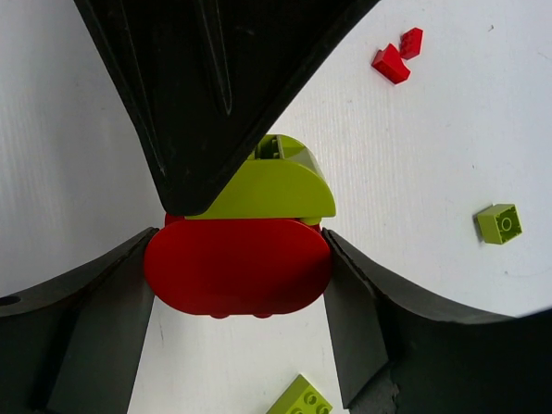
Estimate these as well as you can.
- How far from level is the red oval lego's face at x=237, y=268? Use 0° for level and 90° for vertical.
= 30 degrees
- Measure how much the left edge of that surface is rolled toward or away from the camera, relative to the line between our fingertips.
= toward the camera by 1 degree
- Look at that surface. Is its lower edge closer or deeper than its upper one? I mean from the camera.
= deeper
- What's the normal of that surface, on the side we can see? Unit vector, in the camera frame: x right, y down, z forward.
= x=0.07, y=0.42, z=-0.90
